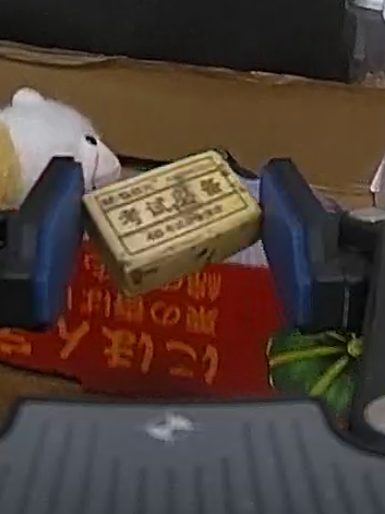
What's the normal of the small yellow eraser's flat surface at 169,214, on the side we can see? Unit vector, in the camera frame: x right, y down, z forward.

x=0.05, y=-0.61, z=-0.79

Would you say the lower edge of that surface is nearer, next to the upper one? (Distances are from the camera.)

Yes.

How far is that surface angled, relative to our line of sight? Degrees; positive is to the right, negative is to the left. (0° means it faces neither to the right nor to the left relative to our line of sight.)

2

